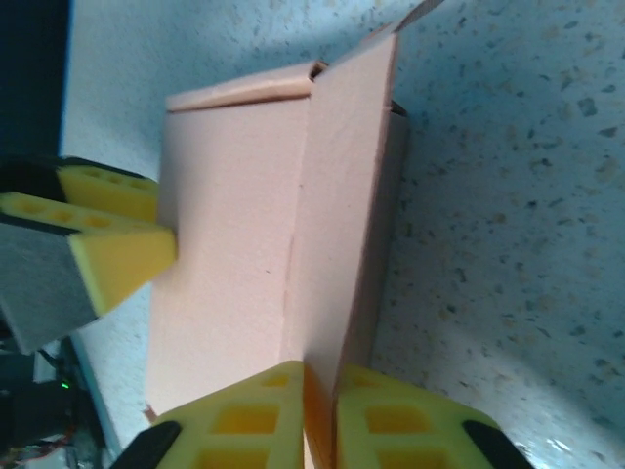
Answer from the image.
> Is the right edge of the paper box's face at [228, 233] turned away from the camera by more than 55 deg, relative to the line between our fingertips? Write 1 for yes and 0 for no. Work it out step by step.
Normal (right, down, forward): (-0.74, 0.02, -0.67)
Line between the fingertips: (1.00, -0.01, -0.01)
Result: 0
